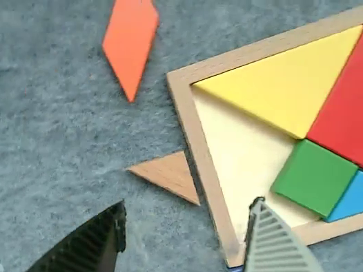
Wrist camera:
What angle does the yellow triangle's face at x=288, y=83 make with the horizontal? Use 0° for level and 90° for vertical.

1 degree

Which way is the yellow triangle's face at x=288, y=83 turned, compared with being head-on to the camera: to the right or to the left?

to the right

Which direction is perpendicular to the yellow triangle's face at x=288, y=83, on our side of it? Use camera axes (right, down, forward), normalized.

(0.11, 0.04, -0.99)

